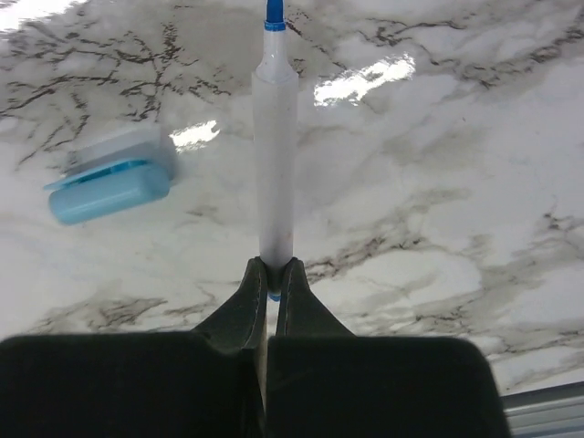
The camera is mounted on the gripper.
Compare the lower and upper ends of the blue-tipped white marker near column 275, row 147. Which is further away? The lower end.
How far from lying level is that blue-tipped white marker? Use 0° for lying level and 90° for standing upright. 0°.
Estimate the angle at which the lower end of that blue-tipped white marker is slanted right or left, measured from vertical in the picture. Right by 1°.
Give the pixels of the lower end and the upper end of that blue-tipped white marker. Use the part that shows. column 277, row 276 and column 273, row 0
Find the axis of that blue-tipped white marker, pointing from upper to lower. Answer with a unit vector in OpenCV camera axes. (-0.01, 0.79, 0.62)
